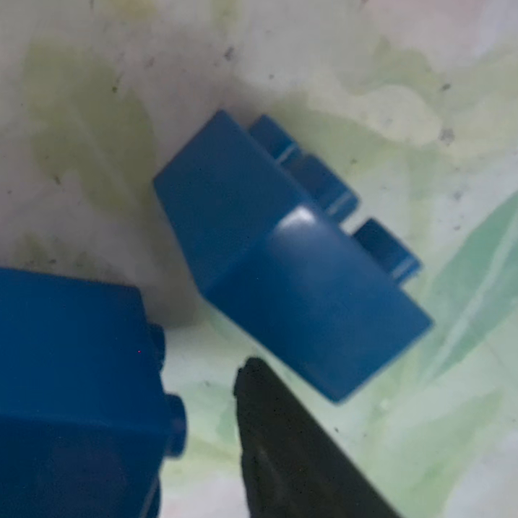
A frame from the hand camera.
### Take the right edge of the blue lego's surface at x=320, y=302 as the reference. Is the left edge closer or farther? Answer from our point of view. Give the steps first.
Normal (right, down, forward): [0.36, 0.56, -0.75]
Result: Closer

